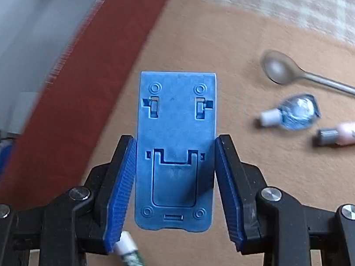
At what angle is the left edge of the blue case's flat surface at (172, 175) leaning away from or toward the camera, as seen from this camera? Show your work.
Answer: Normal (right, down, forward): [0.00, 0.04, -1.00]
Result: 1° away from the camera
